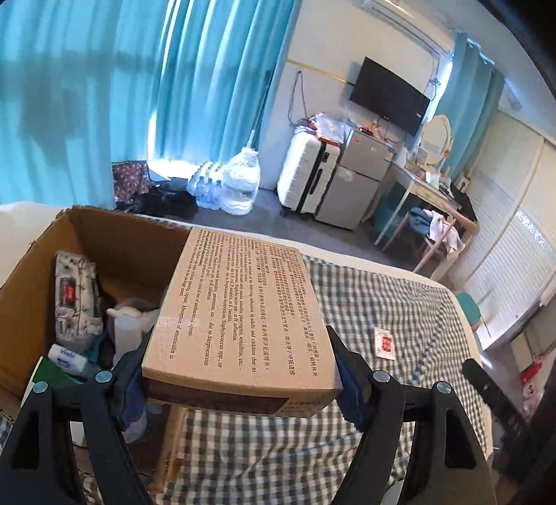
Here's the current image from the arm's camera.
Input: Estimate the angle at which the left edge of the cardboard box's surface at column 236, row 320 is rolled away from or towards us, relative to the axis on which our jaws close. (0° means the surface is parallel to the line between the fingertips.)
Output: 9 degrees towards us.
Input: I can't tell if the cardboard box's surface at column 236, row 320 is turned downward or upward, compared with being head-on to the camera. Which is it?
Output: Upward.
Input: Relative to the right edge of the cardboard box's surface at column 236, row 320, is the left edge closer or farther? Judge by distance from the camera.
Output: Closer.
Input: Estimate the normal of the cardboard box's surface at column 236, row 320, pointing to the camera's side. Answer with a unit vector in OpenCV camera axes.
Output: (0.25, -0.83, -0.50)
